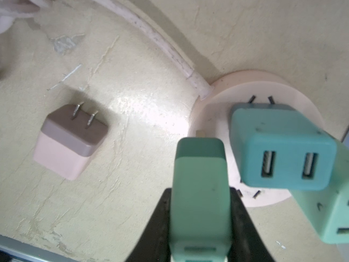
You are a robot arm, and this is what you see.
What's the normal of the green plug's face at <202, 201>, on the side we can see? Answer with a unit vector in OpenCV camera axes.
(-0.08, -0.55, -0.83)

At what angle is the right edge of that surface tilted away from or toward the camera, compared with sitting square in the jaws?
Away from the camera by 1 degree

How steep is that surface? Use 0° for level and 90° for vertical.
64 degrees

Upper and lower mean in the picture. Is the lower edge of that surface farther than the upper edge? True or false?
False

